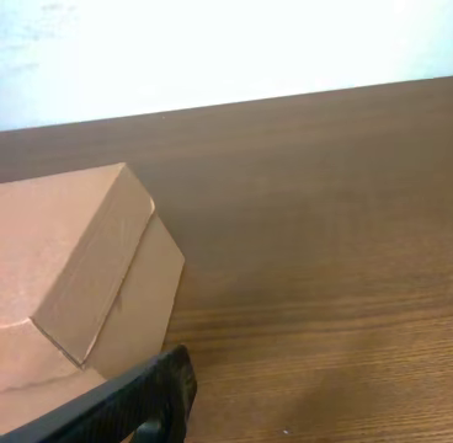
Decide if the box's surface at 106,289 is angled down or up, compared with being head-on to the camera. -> Up.
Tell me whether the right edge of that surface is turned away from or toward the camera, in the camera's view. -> Away.
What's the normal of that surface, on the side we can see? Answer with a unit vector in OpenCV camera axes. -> x=0.94, y=-0.18, z=-0.31
